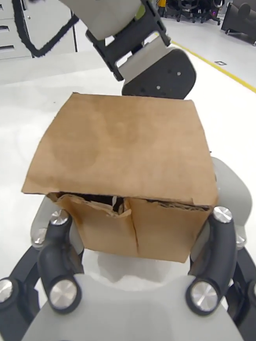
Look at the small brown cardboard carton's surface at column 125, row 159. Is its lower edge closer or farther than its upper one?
Closer
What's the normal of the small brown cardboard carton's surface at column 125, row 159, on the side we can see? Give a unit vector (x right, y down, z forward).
x=-0.05, y=-0.59, z=-0.81
